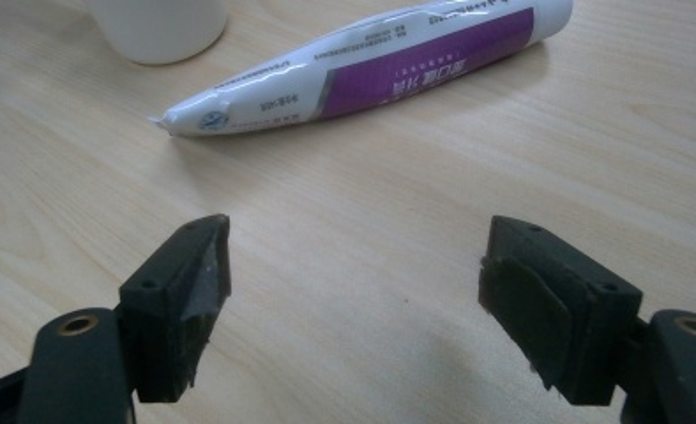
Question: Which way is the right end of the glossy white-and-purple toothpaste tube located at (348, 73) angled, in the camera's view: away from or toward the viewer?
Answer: away

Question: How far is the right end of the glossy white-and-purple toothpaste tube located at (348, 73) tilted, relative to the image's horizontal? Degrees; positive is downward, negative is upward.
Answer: -16

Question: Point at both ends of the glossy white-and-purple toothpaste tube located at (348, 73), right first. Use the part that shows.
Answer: (573, 10) and (157, 128)

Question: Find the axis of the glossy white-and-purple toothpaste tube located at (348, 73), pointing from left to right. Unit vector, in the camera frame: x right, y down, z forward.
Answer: (0.93, -0.31, 0.20)

